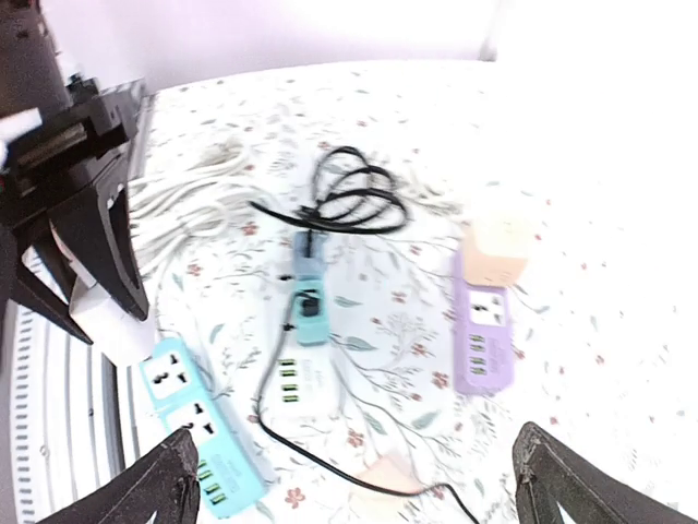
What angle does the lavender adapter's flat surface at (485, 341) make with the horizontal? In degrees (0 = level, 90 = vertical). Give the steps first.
Normal (right, down, forward): (0.05, -0.52, -0.85)
Up: (0.08, -0.53, -0.85)
Result: 2 degrees
